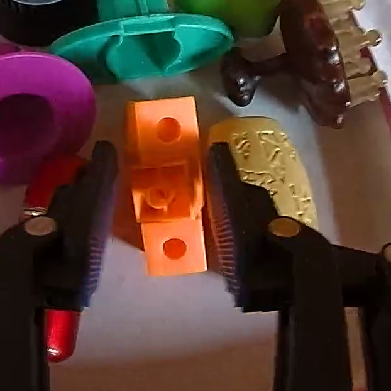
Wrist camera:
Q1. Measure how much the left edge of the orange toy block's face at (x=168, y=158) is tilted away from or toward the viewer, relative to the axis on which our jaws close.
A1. toward by 5°

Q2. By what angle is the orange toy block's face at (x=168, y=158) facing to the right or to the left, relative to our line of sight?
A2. right by 7°

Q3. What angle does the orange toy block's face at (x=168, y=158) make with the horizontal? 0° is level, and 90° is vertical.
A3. 21°

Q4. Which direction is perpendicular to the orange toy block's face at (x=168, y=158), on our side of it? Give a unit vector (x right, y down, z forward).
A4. [0.19, 0.13, -0.97]

